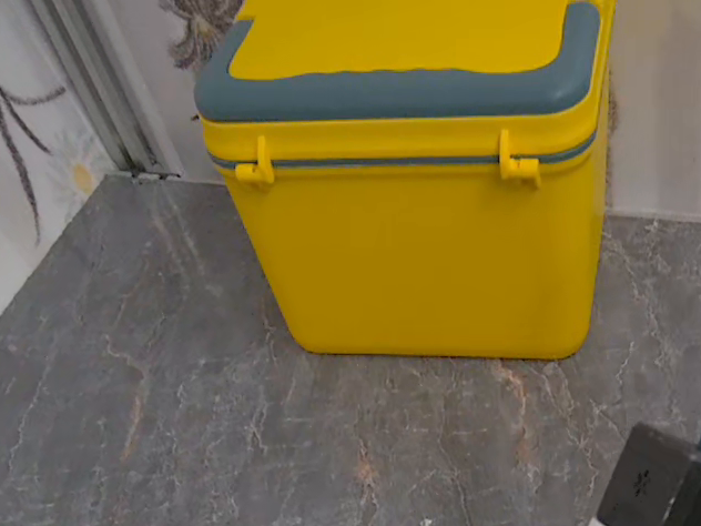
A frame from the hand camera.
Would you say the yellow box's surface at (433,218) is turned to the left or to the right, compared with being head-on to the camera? left
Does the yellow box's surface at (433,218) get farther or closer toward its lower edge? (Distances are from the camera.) farther
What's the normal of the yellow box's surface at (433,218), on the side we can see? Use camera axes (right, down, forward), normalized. (-0.25, 0.65, -0.72)
